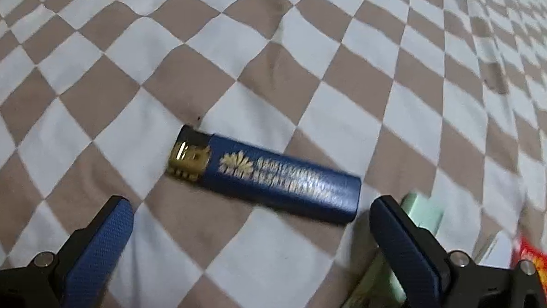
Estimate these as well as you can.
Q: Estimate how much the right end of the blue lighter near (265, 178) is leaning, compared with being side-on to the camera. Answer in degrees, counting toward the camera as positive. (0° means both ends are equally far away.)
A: -2
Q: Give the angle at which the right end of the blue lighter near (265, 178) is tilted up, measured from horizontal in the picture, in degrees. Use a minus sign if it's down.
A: -17
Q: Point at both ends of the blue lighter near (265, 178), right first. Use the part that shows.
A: (358, 205) and (172, 147)
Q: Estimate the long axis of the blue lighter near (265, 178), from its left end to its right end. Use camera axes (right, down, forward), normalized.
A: x=0.95, y=0.30, z=0.03
